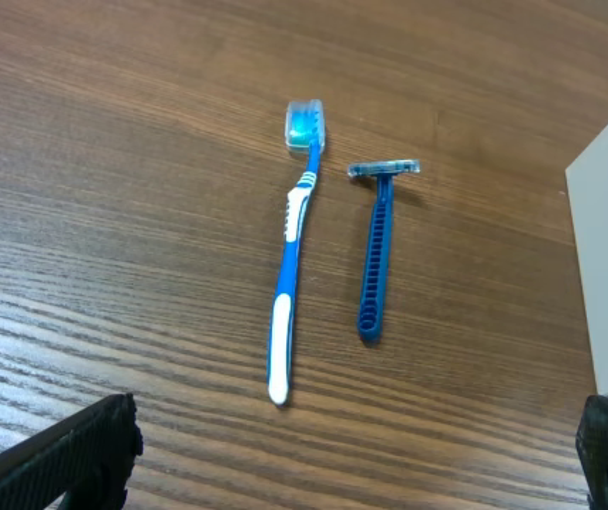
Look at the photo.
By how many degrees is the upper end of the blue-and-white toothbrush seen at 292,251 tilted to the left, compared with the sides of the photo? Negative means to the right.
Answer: -8
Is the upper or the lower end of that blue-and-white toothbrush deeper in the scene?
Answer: Upper.
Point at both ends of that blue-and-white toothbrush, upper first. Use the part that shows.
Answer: 314,99 and 270,403
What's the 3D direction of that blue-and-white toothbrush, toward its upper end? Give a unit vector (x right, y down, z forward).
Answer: (0.11, -0.83, 0.54)
